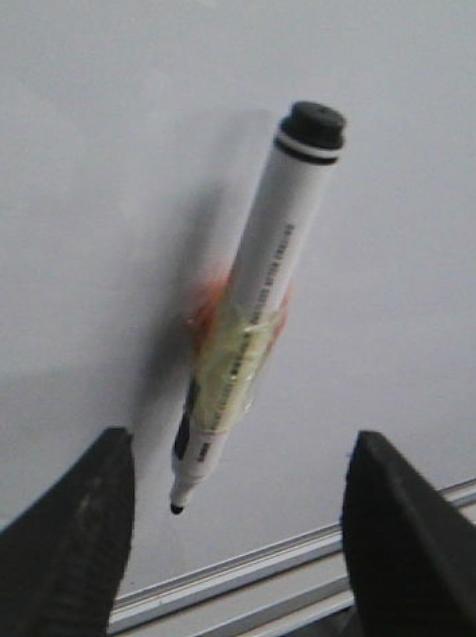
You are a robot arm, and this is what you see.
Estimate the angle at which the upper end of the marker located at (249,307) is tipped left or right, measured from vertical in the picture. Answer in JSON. {"direction": "right", "degrees": 19}
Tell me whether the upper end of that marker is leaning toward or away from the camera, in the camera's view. Toward
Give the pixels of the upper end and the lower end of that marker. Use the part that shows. (319,104) and (177,514)
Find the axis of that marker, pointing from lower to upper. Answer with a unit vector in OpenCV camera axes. (0.27, -0.80, -0.53)
